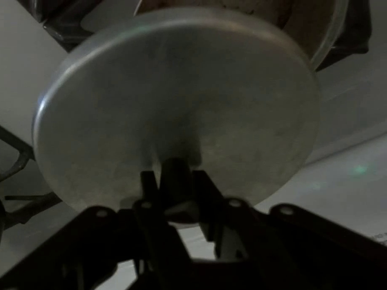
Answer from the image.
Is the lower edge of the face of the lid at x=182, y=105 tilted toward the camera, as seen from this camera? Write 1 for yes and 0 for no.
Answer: 0
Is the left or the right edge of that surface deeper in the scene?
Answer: Right
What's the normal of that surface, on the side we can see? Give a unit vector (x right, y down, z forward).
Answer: x=0.14, y=0.68, z=-0.72
